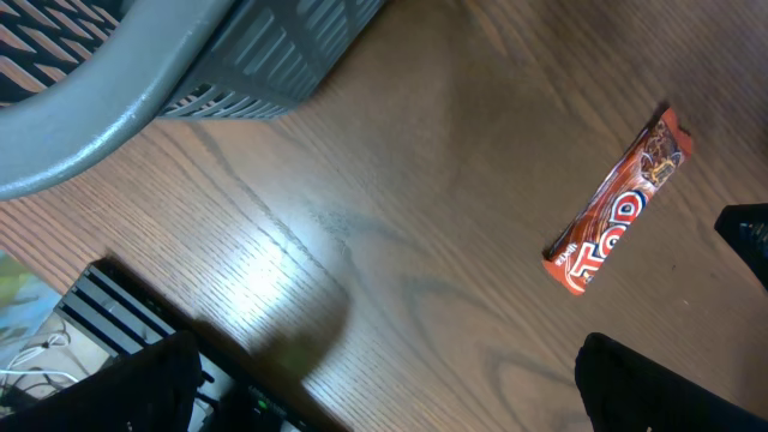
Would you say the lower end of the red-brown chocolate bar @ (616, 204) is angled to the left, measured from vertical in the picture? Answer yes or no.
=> Yes.
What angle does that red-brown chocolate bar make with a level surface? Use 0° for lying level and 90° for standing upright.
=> 2°.
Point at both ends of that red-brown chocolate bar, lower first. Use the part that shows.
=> (556, 281) and (685, 115)
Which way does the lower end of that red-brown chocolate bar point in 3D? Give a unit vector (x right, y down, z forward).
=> (-0.59, 0.80, 0.08)
